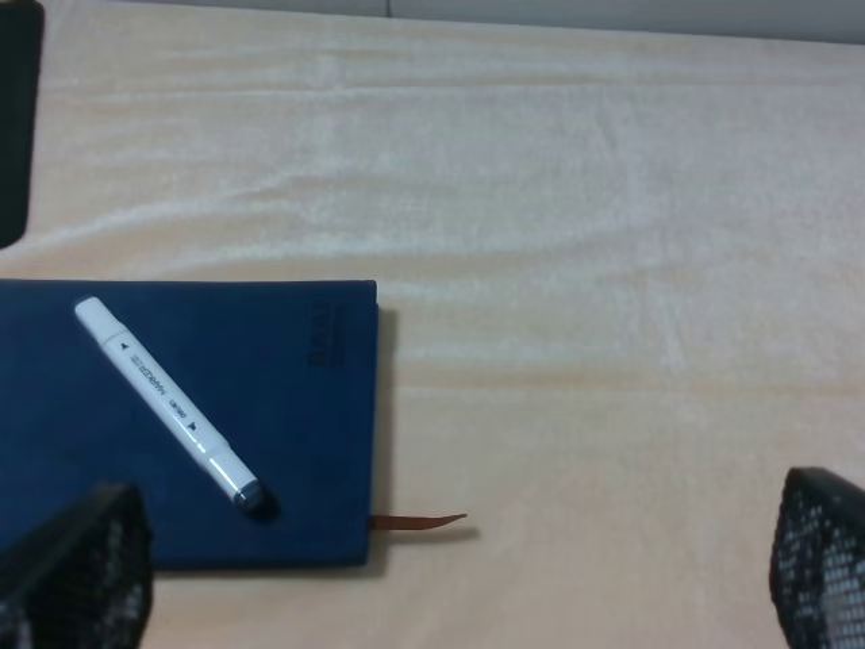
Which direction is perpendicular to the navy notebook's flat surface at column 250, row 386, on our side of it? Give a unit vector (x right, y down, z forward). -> [0.00, -0.59, -0.81]
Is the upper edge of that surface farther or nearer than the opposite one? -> Farther
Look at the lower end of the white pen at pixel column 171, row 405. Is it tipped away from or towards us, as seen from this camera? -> Towards us
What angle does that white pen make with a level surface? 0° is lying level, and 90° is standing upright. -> 1 deg
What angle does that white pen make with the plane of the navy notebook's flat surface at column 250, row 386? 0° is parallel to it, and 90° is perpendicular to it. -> 0 deg
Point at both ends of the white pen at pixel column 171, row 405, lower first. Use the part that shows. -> column 256, row 506 and column 82, row 300
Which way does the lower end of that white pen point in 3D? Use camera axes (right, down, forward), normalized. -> [0.67, 0.59, -0.44]
